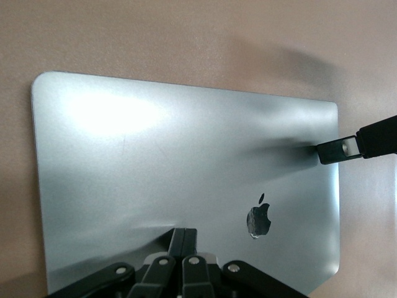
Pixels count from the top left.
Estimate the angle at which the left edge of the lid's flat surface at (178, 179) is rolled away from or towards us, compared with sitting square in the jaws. 37 degrees towards us
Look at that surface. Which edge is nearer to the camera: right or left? The left edge
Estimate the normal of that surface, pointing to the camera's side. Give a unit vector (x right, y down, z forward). (0.59, 0.01, -0.81)
